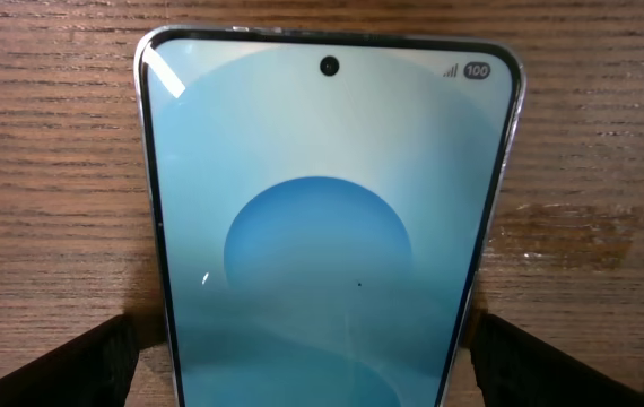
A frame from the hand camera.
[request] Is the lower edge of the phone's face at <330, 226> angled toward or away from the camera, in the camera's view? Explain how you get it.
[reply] Normal (right, down, forward): [0.04, 0.37, -0.93]
Result: Away
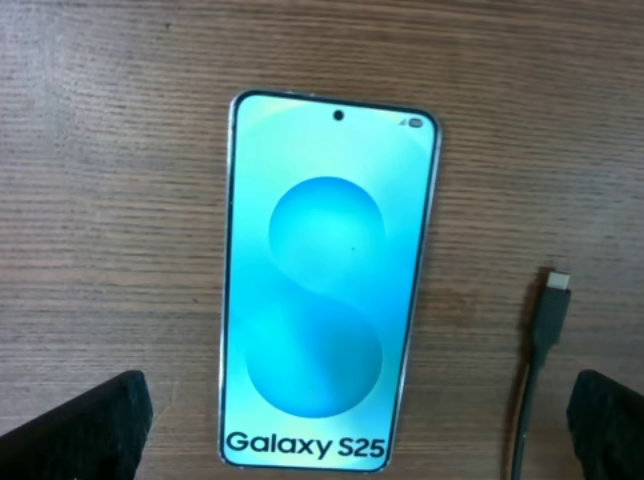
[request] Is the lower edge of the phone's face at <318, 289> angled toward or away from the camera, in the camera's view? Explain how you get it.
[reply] Normal (right, down, forward): [0.00, 0.22, -0.98]
Result: Away
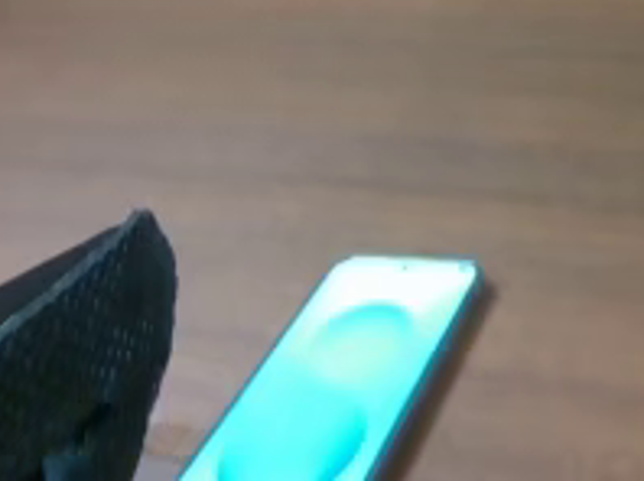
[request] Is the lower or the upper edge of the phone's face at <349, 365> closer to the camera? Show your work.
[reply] Normal (right, down, forward): [-0.28, -0.79, -0.55]
Result: Lower
